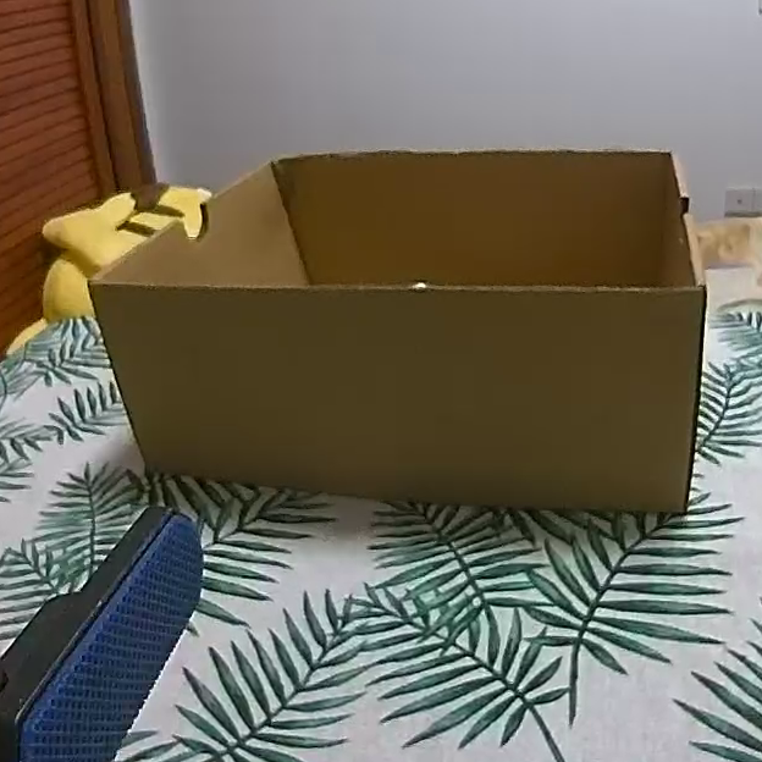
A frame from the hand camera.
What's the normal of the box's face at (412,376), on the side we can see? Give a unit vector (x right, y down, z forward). [-0.28, 0.55, -0.79]
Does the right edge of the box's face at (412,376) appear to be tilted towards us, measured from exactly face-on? Yes
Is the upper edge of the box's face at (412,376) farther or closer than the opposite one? Closer
